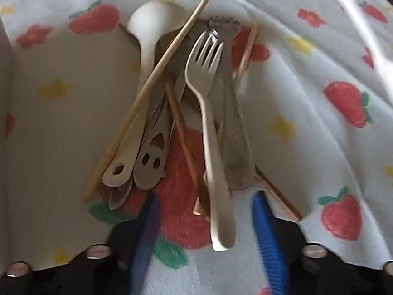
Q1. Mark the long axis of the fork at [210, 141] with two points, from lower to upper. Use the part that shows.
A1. [226, 250] and [194, 33]

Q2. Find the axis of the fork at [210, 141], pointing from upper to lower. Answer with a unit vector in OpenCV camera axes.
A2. (0.08, 0.80, -0.59)

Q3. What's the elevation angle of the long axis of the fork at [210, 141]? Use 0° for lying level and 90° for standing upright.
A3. 8°

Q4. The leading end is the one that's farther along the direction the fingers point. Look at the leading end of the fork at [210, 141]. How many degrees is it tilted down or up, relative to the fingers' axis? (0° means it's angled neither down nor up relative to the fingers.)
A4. 34° up

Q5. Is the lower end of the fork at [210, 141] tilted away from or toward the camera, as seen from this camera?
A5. toward the camera

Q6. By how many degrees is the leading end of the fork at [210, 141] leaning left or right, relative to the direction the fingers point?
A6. 7° left

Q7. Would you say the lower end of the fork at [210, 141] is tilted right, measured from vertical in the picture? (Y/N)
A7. Y

